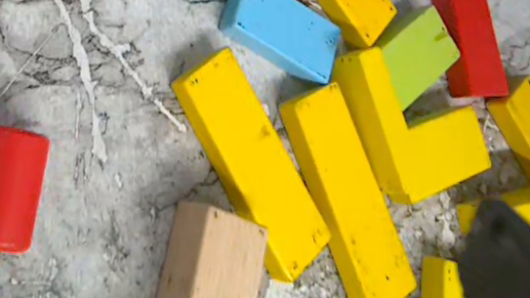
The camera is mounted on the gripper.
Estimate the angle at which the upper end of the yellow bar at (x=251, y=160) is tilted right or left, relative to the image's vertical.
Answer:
left by 31 degrees
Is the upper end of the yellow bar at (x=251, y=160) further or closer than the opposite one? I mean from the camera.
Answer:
closer
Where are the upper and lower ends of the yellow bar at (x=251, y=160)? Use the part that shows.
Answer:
(x=195, y=66) and (x=314, y=265)
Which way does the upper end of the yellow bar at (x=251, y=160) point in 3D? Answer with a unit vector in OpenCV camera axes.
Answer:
[-0.52, -0.79, -0.33]
